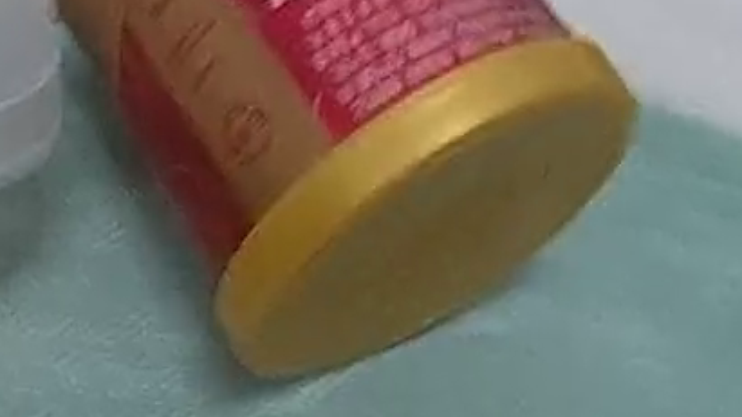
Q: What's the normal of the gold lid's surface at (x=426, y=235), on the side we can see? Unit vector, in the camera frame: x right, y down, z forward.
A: x=0.51, y=0.78, z=-0.38
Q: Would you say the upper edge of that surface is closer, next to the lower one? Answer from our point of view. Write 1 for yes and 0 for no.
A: 1
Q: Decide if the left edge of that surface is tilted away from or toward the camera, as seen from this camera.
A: Toward
